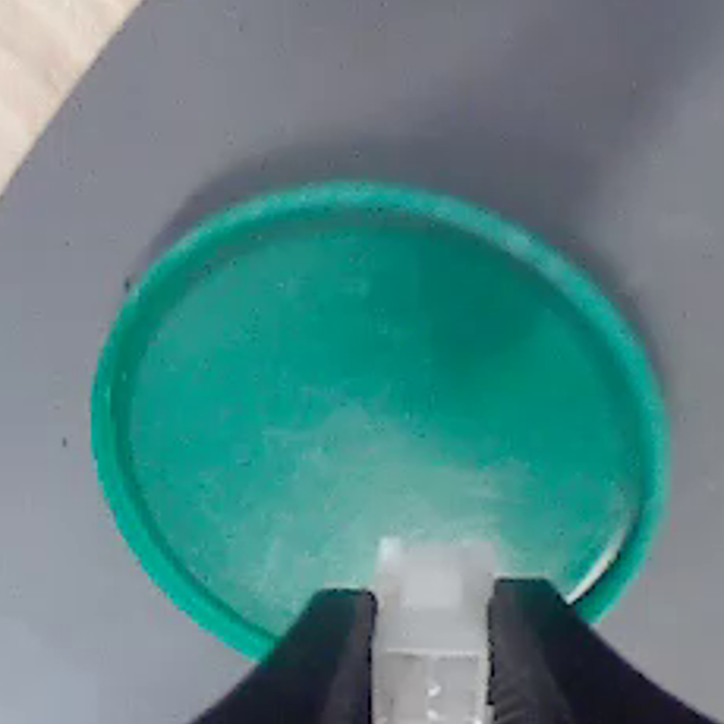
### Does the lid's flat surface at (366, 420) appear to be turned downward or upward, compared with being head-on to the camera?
downward

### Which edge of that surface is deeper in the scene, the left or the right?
the left edge

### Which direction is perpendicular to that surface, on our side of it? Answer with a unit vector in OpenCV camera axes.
x=-0.17, y=0.23, z=-0.96

